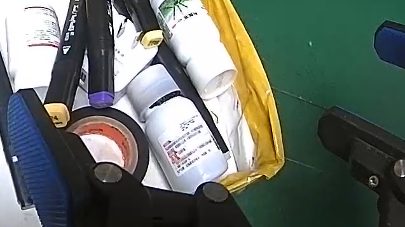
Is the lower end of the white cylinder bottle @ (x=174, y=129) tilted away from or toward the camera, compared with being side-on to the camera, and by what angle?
toward the camera by 16 deg
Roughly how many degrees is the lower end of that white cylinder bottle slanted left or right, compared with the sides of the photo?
right by 27 deg
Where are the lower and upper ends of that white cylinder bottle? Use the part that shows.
(x=203, y=189) and (x=142, y=71)
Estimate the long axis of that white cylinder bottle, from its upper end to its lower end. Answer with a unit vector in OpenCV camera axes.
[0.53, 0.81, -0.26]
